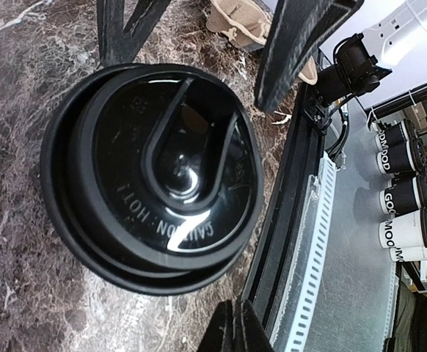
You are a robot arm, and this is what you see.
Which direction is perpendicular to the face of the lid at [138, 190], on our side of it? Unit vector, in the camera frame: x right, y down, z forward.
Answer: [0.61, -0.27, -0.74]
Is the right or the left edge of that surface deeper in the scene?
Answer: Right
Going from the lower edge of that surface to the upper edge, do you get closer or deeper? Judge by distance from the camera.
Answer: Deeper
